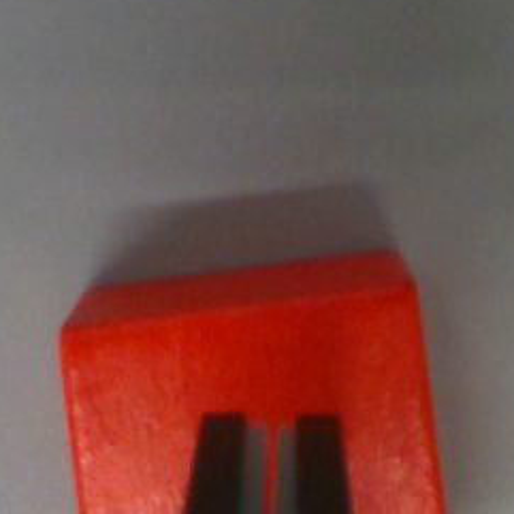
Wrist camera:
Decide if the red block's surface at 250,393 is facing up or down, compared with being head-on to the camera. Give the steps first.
Normal (right, down, forward): (0.03, 0.21, -0.98)
Result: Down
